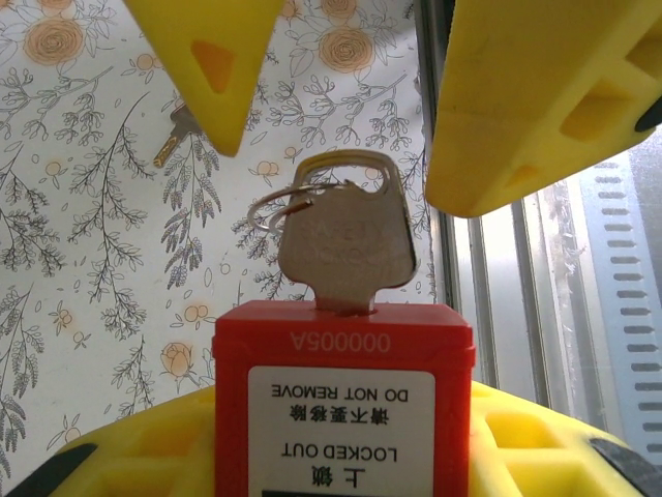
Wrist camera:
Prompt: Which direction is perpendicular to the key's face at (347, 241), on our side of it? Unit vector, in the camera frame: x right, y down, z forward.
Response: (-0.23, 0.00, -0.97)

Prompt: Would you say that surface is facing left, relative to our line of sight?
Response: Yes

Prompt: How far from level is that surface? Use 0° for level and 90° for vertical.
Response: 21°

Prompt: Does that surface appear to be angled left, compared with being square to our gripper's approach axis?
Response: Yes

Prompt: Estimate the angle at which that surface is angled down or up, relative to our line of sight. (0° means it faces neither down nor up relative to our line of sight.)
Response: Up by 1°

